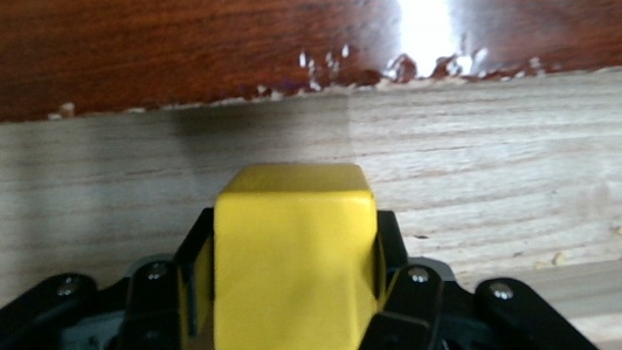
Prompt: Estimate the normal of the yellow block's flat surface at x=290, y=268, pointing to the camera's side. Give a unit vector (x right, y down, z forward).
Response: (-0.04, 0.19, -0.98)

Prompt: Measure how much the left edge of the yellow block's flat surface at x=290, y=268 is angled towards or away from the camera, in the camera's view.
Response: Away by 5 degrees

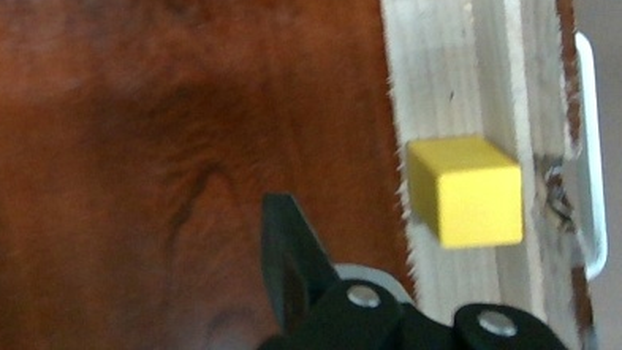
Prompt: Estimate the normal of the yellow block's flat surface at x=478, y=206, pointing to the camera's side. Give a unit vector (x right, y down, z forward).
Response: (0.17, 0.40, -0.90)

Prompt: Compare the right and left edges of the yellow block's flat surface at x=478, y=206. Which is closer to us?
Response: Left

